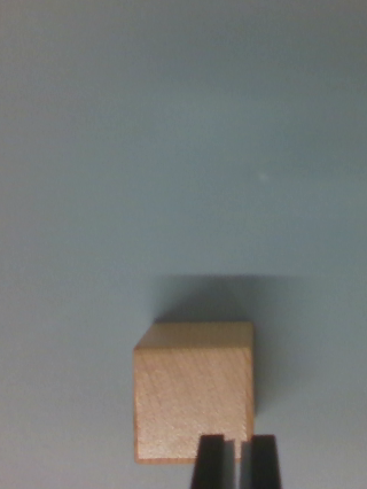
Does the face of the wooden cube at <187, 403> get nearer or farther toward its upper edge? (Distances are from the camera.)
nearer

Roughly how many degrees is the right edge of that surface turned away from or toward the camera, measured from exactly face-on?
7 degrees toward the camera

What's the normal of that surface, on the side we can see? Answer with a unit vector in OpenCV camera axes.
(-0.12, 0.10, -0.99)

